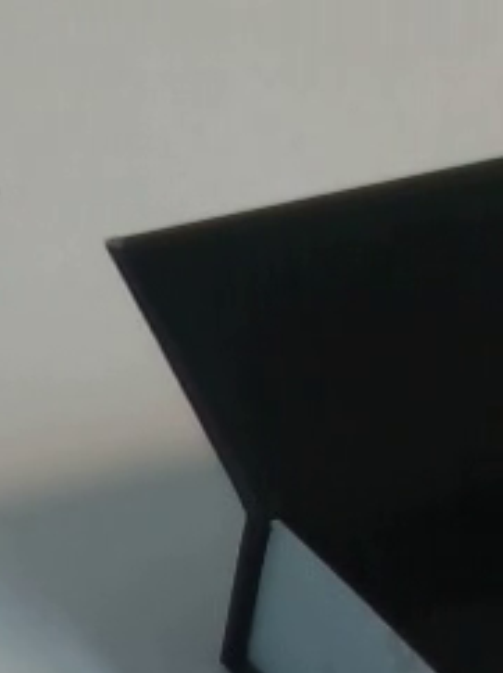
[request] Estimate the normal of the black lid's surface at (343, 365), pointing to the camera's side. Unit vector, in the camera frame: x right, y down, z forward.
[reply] [0.26, -0.70, -0.66]
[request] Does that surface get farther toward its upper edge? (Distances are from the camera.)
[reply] Yes.
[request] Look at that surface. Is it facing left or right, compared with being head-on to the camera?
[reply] Right.
